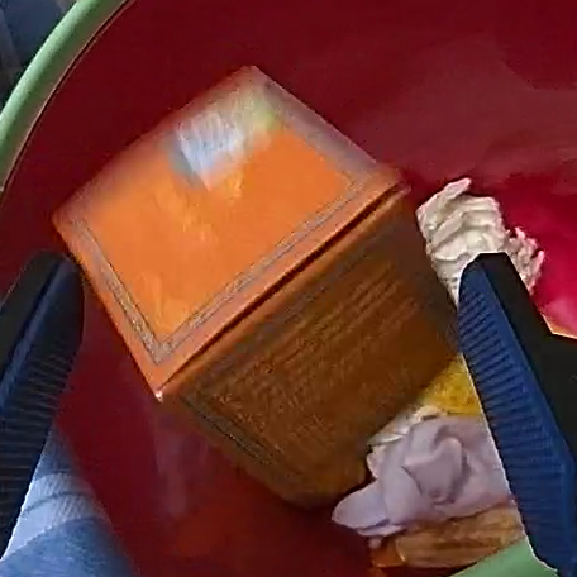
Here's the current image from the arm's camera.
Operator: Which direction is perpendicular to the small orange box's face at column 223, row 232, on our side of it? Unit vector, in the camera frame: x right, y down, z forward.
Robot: [-0.21, -0.44, -0.88]
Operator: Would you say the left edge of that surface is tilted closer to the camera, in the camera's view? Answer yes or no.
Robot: No.
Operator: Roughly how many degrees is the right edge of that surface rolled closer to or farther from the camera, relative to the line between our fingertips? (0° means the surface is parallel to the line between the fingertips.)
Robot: 13 degrees closer.
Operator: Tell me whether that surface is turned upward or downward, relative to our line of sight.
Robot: Up.
